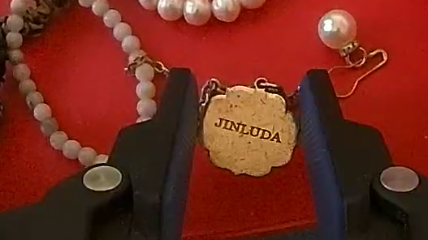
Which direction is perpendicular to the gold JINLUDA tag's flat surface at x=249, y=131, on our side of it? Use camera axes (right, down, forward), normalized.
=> [-0.13, -0.07, -0.99]
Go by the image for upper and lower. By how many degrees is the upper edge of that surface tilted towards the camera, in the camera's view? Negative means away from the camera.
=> -3
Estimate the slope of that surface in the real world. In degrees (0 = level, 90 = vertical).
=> 9 degrees
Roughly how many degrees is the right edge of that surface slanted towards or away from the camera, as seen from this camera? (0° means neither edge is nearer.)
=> 3 degrees towards
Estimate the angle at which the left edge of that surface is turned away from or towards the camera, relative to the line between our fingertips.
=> 4 degrees away
